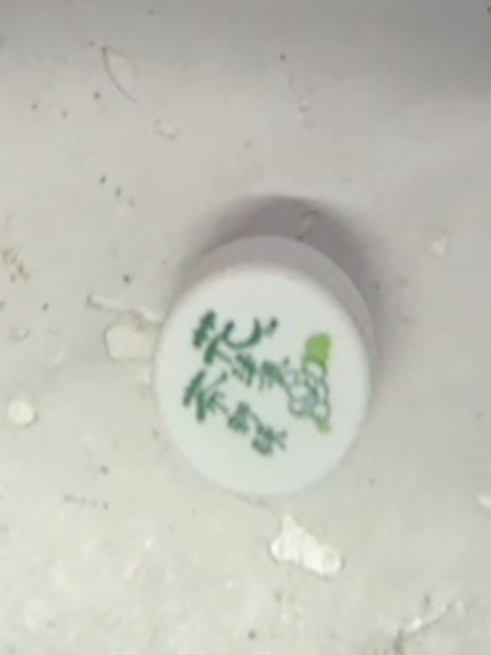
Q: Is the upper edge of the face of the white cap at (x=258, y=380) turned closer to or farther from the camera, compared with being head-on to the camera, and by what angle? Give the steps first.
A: Normal (right, down, forward): x=-0.10, y=0.27, z=-0.96
Result: 18° closer to the camera
